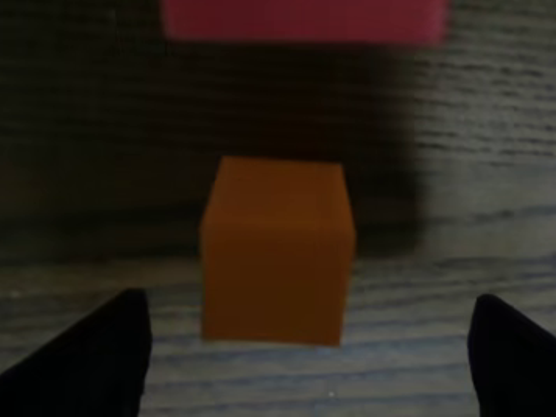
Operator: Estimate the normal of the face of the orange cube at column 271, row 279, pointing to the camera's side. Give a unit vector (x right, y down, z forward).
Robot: x=-0.04, y=0.47, z=-0.88
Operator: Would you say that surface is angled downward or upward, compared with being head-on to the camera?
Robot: down
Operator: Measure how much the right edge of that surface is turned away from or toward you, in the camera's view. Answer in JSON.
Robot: {"direction": "toward", "degrees": 4}
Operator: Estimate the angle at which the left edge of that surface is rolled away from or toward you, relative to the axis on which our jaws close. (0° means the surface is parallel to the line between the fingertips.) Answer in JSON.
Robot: {"direction": "toward", "degrees": 4}
